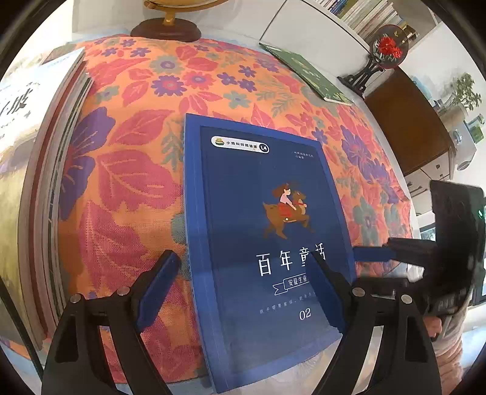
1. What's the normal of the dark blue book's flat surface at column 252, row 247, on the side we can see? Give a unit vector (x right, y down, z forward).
(0.40, -0.38, -0.84)
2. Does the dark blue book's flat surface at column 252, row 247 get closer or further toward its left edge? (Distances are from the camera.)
Closer.
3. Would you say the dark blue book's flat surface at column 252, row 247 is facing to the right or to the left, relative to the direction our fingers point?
To the right.
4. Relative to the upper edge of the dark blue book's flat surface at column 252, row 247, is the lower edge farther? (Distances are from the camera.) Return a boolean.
False
